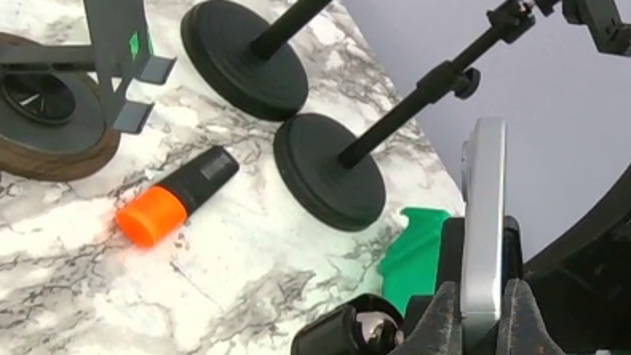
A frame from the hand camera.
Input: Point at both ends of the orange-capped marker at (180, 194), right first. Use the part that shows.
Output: (229, 154) and (127, 236)
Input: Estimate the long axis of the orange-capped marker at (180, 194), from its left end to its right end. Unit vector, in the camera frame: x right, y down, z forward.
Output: (0.35, -0.42, 0.84)
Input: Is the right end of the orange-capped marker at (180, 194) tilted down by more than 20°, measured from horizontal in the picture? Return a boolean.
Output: False
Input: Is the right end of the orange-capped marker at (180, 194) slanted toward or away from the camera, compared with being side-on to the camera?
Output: Away from the camera.
